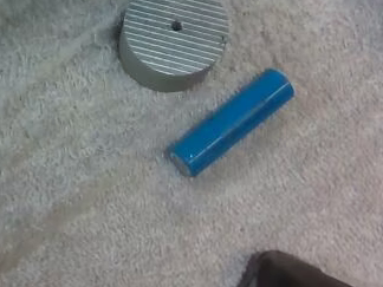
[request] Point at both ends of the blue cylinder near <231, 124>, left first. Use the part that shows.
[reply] <177, 167> and <287, 78>
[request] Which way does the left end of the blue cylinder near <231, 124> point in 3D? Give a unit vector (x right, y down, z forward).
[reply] x=-0.74, y=0.62, z=-0.28
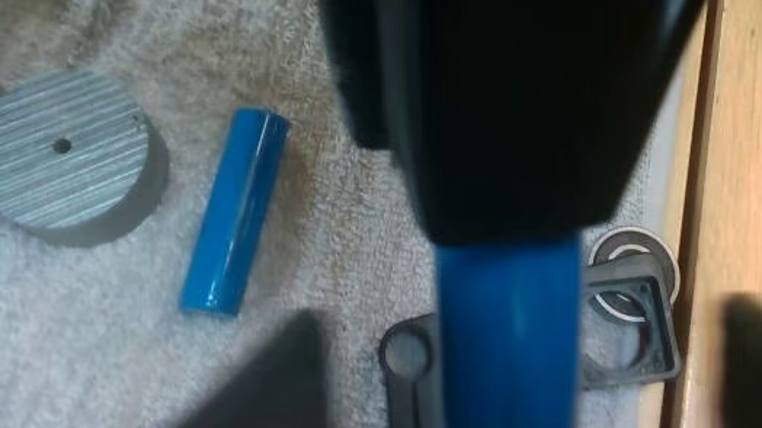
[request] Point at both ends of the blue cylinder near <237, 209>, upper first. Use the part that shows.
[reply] <264, 109> and <209, 314>
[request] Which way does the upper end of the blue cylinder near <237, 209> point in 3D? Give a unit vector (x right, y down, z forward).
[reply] x=0.19, y=-0.96, z=0.22
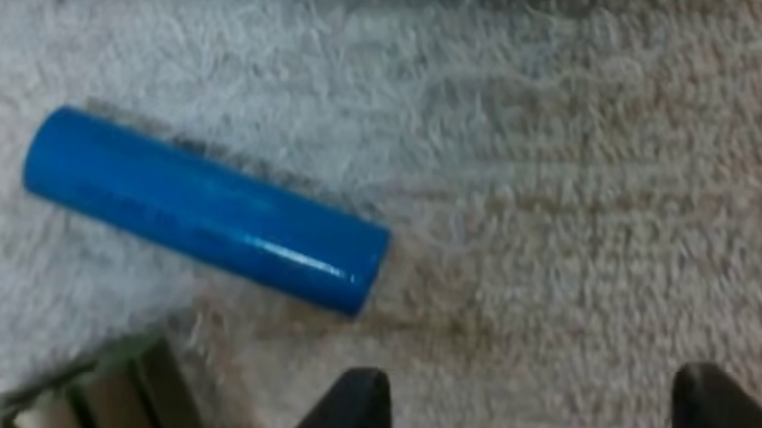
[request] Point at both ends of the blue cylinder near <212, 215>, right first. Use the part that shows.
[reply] <373, 281> and <33, 141>
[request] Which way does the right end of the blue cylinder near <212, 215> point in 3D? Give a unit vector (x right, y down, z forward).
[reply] x=0.92, y=0.39, z=-0.09
